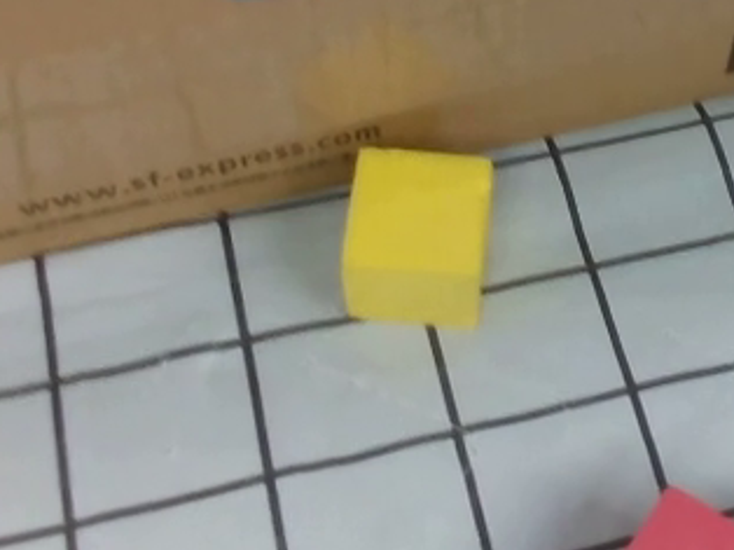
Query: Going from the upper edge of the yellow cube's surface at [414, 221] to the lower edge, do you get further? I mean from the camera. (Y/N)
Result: N
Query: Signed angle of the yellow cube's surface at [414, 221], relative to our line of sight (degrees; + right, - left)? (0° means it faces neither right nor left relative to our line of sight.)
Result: -2
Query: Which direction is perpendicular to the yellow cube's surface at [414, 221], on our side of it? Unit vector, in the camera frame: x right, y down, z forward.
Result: [-0.07, -0.43, -0.90]
